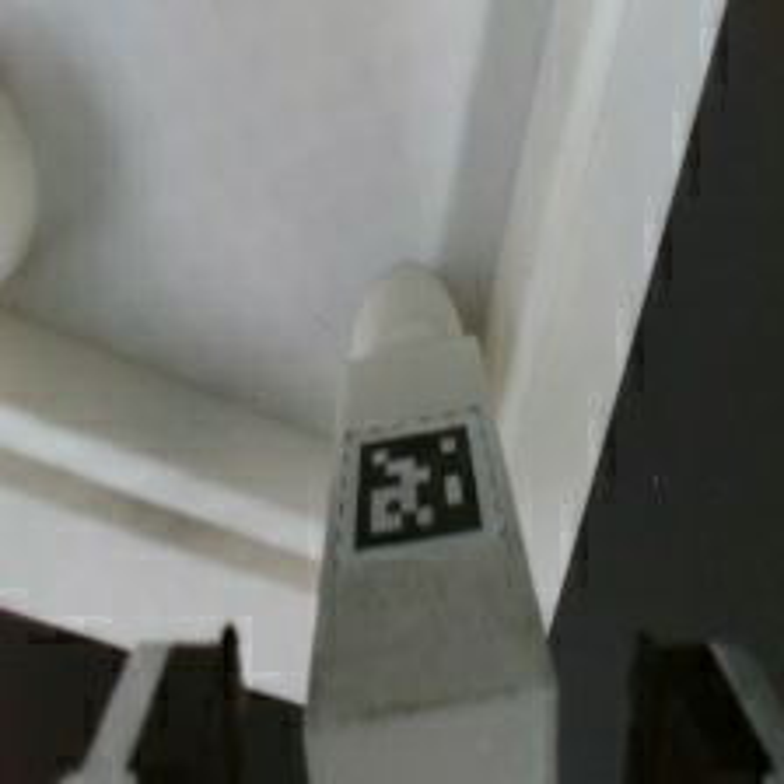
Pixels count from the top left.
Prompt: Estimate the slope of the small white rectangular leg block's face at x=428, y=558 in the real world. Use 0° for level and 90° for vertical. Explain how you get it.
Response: Normal (right, down, forward): x=-0.12, y=-0.90, z=-0.42
Up: x=0.08, y=0.44, z=-0.89
Result: 88 degrees

